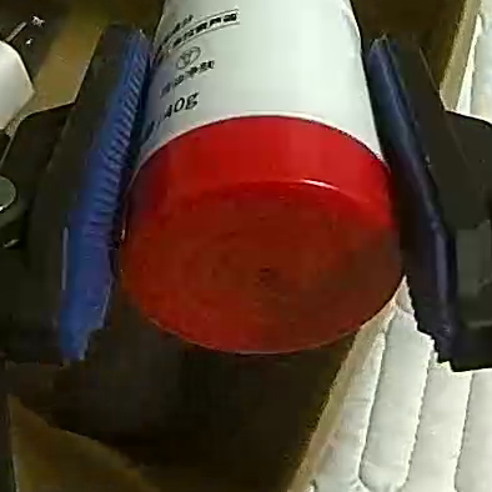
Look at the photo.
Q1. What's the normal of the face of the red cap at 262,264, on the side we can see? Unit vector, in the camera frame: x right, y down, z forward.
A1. x=0.00, y=0.77, z=-0.64

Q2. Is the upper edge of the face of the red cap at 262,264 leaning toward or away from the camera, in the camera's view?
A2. Toward the camera.

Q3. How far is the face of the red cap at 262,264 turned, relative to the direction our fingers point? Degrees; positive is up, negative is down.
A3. -6

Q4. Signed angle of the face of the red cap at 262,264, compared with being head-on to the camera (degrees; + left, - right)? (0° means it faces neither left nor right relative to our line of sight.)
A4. -1

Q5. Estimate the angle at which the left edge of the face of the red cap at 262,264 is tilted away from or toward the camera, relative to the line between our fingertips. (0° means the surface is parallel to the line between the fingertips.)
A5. 0°.

